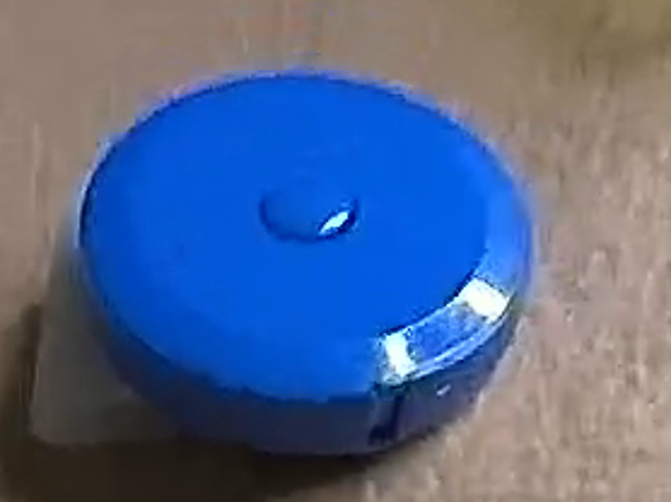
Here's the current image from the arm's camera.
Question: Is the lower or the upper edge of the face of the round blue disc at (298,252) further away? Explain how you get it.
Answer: Normal (right, down, forward): x=-0.14, y=-0.61, z=-0.78
Result: the upper edge

